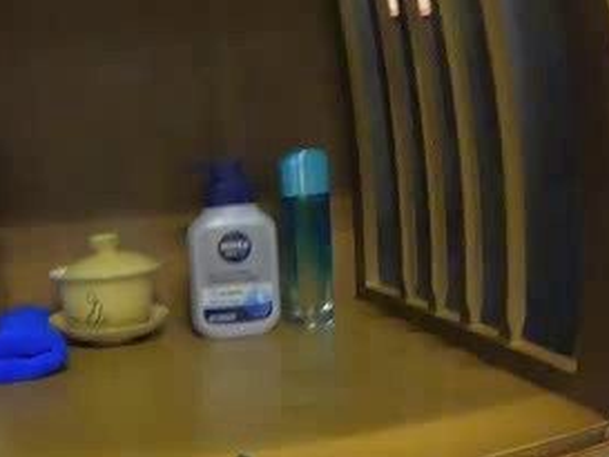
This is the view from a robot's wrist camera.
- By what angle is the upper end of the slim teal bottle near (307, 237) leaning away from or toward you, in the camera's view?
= Toward me by 11 degrees
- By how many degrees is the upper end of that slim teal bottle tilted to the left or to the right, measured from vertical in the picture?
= To the left by 2 degrees
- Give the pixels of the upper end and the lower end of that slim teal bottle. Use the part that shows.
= (302, 146) and (309, 329)
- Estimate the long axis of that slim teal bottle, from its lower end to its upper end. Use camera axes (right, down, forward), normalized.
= [-0.04, -0.98, -0.18]
